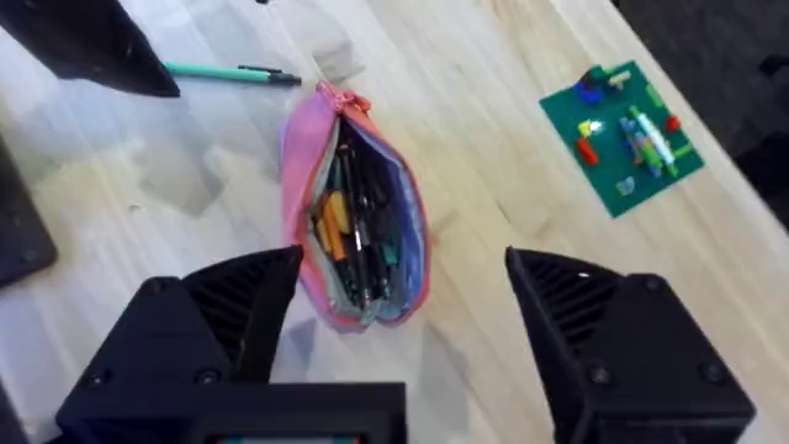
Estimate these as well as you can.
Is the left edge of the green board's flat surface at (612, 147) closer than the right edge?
Yes.
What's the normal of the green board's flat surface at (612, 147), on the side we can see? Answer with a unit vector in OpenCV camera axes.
[0.19, -0.26, -0.95]
